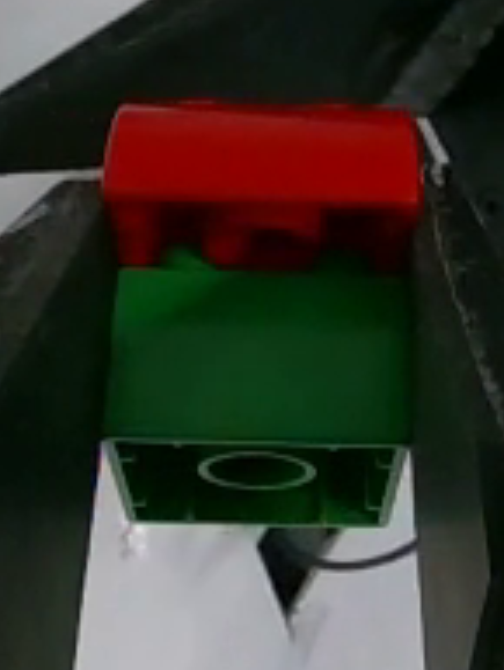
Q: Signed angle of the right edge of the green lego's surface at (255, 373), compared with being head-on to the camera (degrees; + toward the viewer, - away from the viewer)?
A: -1
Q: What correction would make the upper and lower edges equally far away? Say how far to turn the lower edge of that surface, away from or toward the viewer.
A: turn it 8 deg away from the viewer
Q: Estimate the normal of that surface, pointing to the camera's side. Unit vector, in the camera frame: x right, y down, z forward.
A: [0.02, -0.16, -0.99]
